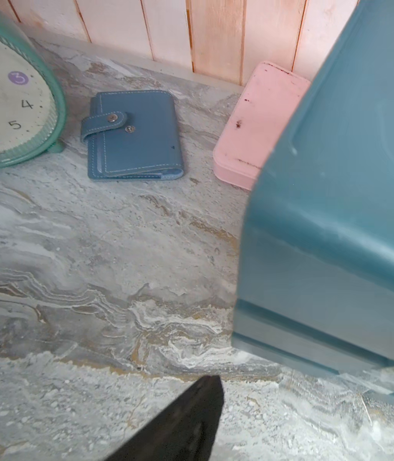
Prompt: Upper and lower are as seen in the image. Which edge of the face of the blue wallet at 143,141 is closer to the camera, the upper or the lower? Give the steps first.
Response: Normal (right, down, forward): x=-0.20, y=-0.43, z=-0.88
Result: Lower

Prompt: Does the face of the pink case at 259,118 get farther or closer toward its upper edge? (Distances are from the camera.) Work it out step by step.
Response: Normal (right, down, forward): x=-0.10, y=-0.46, z=-0.88
Result: Farther

